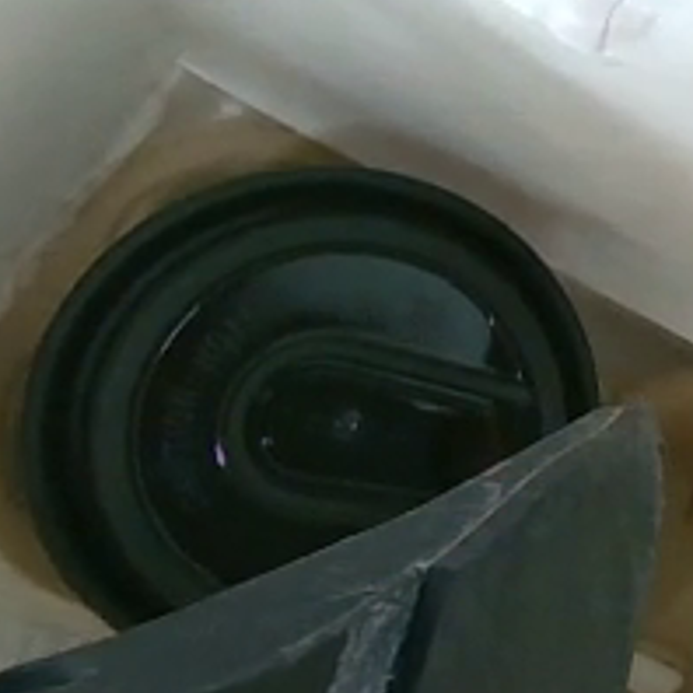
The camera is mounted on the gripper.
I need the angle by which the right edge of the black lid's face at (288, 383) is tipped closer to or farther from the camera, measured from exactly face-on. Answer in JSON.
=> {"direction": "closer", "degrees": 6}
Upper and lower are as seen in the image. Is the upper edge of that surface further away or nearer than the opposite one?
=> Nearer
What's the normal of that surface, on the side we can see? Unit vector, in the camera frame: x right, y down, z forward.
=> x=-0.07, y=0.12, z=-0.99
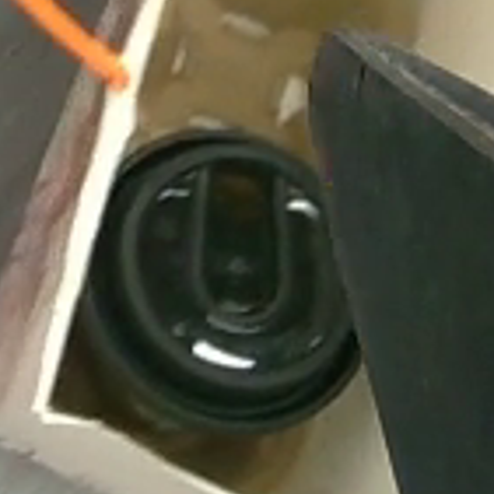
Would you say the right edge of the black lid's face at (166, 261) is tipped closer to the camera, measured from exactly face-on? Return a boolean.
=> False
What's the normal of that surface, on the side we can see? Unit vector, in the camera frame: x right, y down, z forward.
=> x=0.35, y=-0.20, z=-0.92
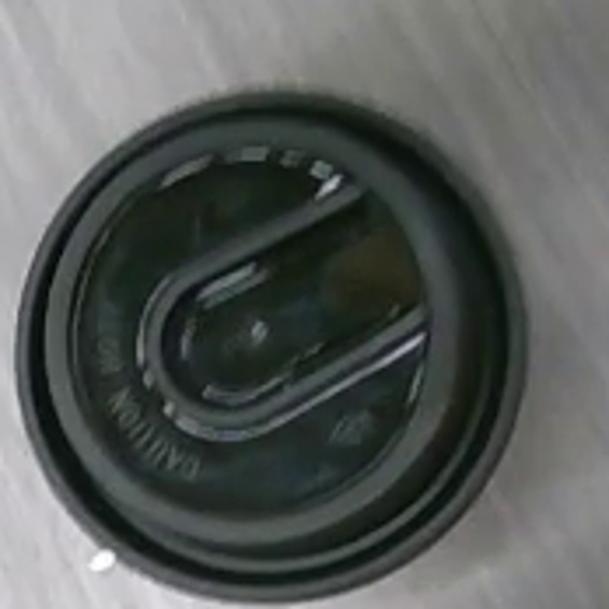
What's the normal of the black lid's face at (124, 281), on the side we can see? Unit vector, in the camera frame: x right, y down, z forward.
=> x=-0.15, y=-0.20, z=-0.97
